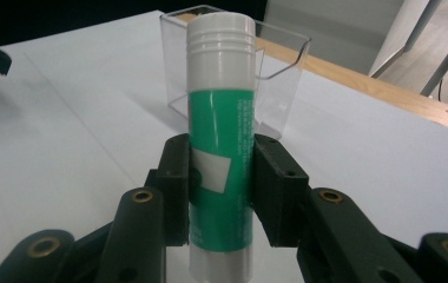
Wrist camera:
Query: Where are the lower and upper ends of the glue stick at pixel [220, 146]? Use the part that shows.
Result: [222, 282] and [217, 12]
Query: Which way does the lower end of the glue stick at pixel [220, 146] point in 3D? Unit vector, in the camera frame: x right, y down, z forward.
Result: x=0.02, y=1.00, z=0.05
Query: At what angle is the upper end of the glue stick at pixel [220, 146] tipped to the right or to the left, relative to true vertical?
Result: 8 deg left
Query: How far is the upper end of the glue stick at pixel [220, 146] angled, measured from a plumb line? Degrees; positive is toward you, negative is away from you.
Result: -39
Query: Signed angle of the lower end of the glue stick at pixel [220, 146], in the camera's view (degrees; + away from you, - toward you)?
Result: 5
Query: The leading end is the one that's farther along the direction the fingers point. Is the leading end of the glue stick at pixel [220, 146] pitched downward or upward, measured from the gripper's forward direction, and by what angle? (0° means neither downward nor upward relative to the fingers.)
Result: 75 deg up
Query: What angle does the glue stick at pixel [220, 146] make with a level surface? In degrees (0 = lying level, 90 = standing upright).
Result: 50 deg
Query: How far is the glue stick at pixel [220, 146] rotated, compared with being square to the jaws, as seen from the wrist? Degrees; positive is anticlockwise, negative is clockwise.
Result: 2
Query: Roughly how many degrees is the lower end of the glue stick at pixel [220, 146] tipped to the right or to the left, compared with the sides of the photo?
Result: 1 deg right
